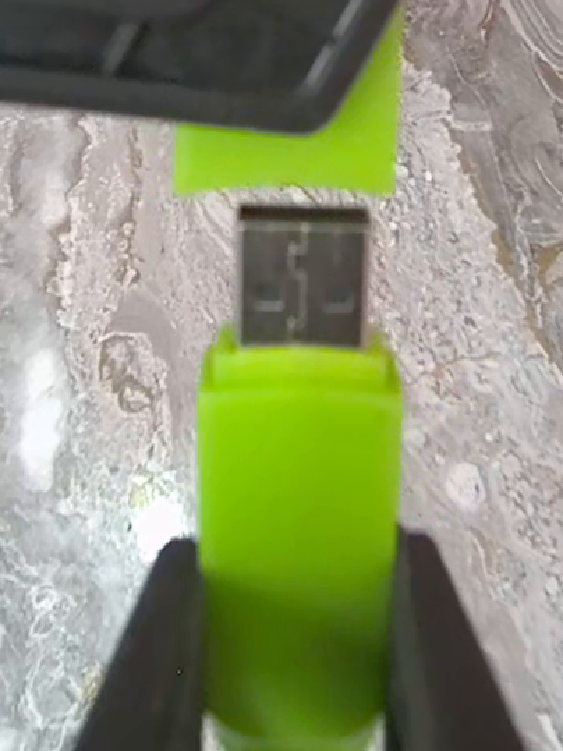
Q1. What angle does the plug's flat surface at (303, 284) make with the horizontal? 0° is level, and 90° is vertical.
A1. 39 degrees.

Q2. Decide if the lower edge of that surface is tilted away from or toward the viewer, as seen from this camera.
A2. Away.

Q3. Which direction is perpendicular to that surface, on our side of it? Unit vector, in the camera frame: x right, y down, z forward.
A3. [-0.02, 0.51, -0.86]

